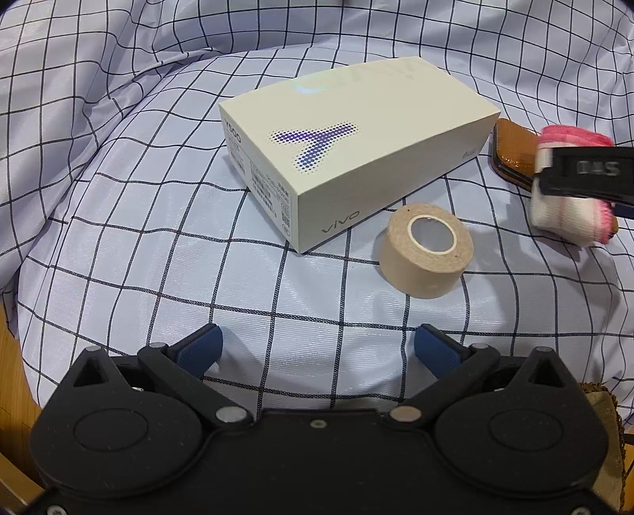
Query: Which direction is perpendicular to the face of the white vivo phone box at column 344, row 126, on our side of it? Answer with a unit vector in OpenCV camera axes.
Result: (0.04, -0.46, -0.89)
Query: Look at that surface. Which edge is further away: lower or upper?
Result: upper
